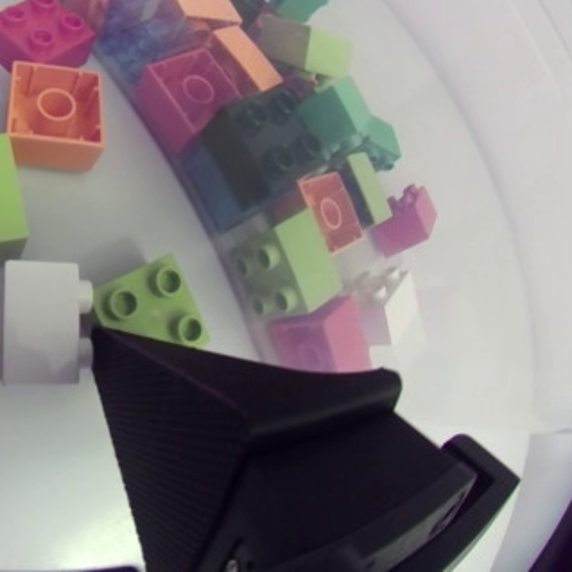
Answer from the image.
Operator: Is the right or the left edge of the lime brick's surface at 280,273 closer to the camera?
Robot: the right edge
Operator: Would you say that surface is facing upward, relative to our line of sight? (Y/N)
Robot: N
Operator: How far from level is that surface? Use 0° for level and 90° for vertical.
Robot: 84°
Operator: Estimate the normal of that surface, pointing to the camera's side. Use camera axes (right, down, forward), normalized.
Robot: [-0.49, 0.48, -0.73]
